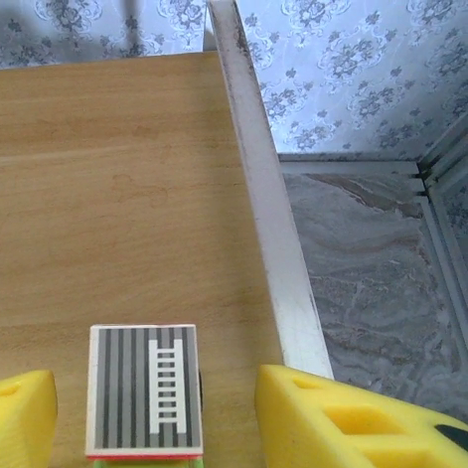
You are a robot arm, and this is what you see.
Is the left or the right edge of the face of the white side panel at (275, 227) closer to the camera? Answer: The left edge
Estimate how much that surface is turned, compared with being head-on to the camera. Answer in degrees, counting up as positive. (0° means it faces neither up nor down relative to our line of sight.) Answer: 26
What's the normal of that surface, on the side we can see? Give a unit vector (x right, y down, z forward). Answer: x=0.14, y=-0.41, z=-0.90
